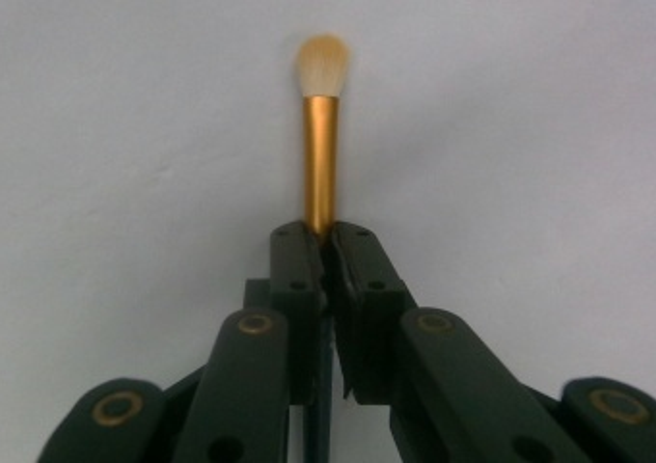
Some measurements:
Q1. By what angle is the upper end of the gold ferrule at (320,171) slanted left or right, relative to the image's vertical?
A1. Right by 1°.

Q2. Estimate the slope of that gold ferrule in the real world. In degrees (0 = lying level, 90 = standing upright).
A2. 4°.

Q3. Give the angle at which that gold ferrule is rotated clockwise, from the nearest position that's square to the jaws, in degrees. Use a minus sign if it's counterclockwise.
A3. 0

